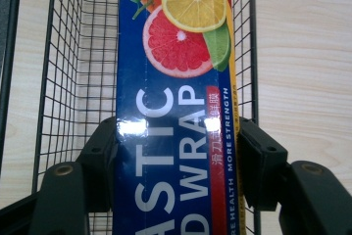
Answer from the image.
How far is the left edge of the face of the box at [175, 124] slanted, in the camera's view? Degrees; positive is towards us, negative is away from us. 7
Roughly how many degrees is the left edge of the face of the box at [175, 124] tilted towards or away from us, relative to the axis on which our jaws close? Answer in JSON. {"direction": "towards", "degrees": 1}
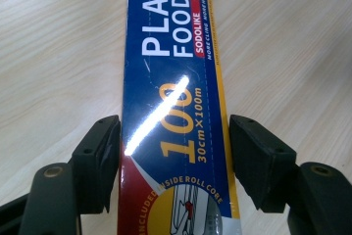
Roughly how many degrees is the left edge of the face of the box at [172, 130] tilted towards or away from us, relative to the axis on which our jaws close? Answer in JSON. {"direction": "none", "degrees": 0}
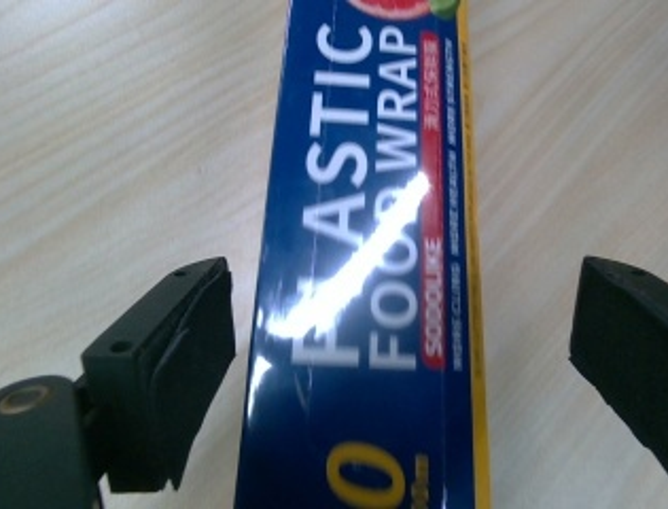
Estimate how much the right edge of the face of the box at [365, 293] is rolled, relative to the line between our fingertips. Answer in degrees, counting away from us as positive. 5
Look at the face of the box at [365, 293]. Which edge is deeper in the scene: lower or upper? The upper edge.
